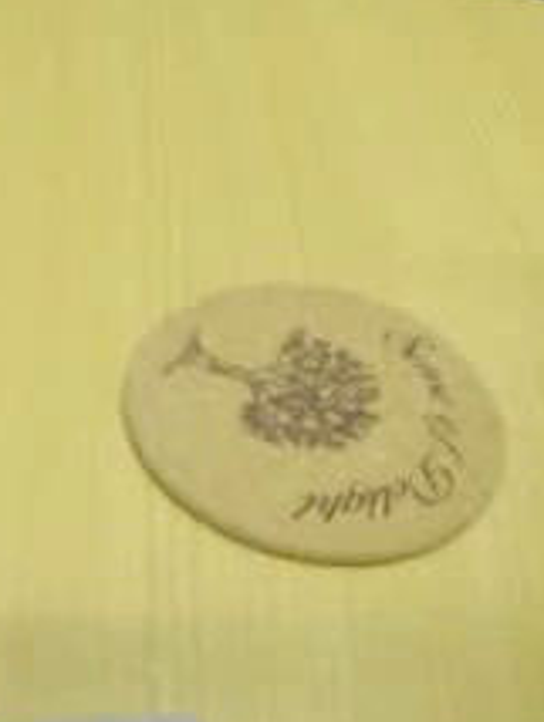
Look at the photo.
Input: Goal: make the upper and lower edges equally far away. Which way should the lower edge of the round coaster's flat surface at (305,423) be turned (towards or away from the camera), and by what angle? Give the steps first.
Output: Normal (right, down, forward): (0.17, -0.71, -0.68)
Result: turn it away from the camera by 43°
